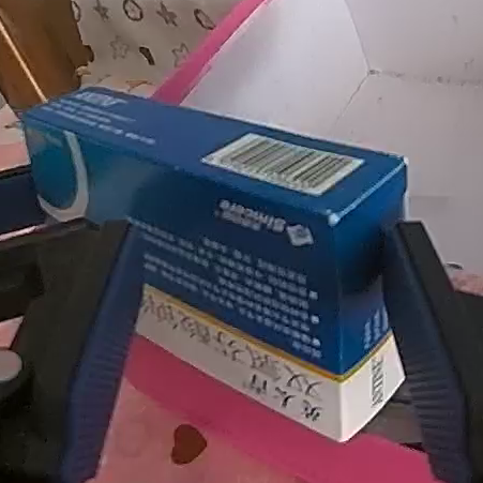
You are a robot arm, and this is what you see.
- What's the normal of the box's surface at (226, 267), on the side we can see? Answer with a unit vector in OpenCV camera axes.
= [-0.66, 0.44, -0.61]
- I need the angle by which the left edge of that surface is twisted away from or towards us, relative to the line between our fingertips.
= 40° away
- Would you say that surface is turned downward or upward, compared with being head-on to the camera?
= down
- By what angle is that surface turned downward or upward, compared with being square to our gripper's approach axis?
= 6° down
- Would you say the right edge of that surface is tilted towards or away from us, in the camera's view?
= towards
